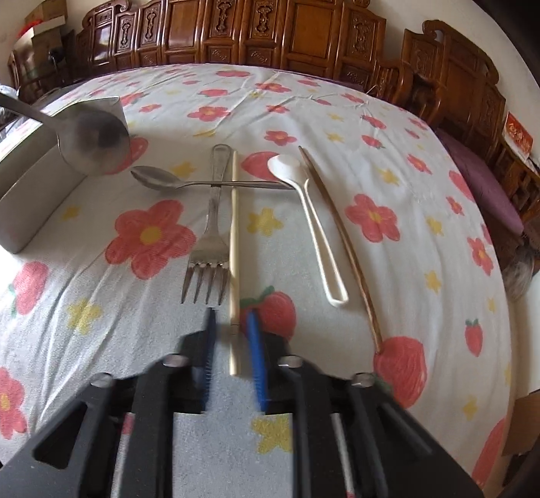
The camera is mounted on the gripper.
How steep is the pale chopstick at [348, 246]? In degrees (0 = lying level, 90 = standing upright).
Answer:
0°
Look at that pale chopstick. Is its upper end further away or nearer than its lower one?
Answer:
Further away
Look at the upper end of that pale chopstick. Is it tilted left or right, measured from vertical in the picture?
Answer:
Left
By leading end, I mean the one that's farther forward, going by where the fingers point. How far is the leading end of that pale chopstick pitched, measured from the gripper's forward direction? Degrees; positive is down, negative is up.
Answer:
-44
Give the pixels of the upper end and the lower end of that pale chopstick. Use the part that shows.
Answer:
[299, 145] and [381, 352]
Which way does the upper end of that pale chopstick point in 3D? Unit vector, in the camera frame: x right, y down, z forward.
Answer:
x=-0.18, y=-0.83, z=0.53
